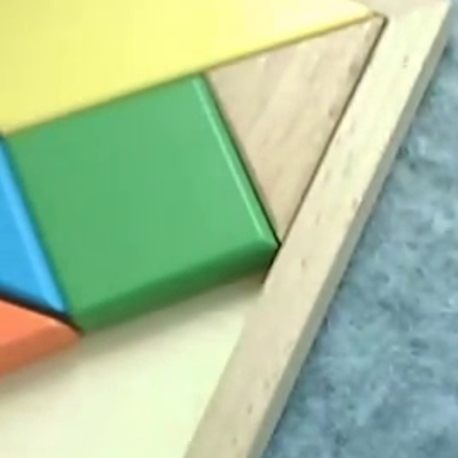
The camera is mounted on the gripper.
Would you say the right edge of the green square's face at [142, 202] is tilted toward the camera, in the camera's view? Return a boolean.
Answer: True
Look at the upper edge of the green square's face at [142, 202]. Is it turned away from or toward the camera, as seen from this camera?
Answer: Away
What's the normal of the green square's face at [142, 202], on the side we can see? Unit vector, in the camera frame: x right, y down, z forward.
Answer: x=-0.23, y=-0.38, z=-0.90
